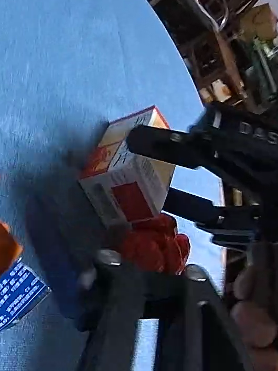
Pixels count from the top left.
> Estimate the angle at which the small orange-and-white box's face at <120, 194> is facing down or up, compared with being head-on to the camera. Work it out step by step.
Normal (right, down, forward): [-0.06, 0.60, -0.80]
Result: 38 degrees down
